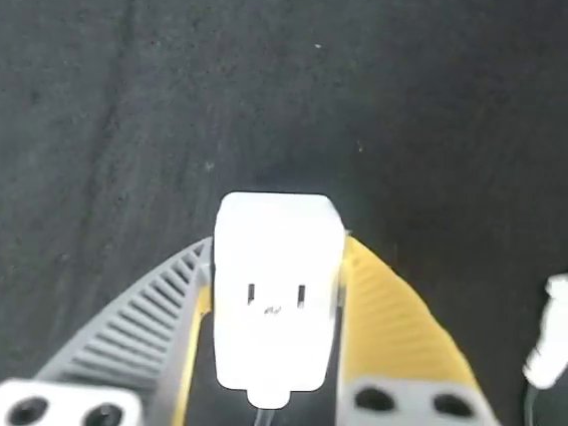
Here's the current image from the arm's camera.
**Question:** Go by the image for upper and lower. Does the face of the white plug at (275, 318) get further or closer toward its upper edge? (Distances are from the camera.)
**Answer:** Closer.

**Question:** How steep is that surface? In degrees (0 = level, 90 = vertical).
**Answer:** 5°.

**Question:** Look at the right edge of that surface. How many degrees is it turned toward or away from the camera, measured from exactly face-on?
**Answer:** Away by 2°.

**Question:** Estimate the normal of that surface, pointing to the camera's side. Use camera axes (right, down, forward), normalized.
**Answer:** x=0.05, y=0.30, z=-0.95

